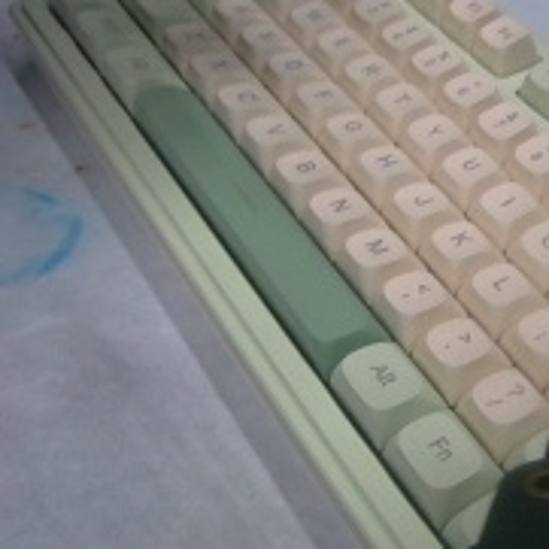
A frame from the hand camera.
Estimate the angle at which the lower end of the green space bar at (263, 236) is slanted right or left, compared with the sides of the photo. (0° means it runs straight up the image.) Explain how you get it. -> Ends: lower (355, 358); upper (152, 89)
Result: 37 degrees right
